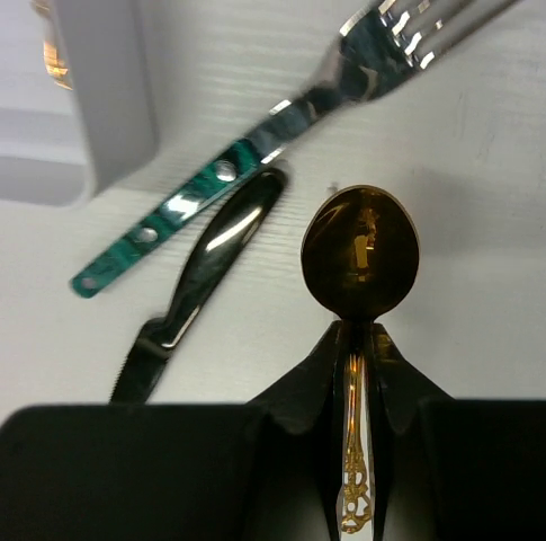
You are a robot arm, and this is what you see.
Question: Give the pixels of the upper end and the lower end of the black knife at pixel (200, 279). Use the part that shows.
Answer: (273, 165) and (118, 406)

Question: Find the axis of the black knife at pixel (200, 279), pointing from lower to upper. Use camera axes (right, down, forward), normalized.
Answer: (0.48, -0.64, -0.60)

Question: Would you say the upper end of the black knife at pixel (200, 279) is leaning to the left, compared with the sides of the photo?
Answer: no

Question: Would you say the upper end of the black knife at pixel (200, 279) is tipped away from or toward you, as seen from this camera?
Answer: toward me

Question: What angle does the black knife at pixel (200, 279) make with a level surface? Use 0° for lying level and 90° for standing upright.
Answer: 1 degree

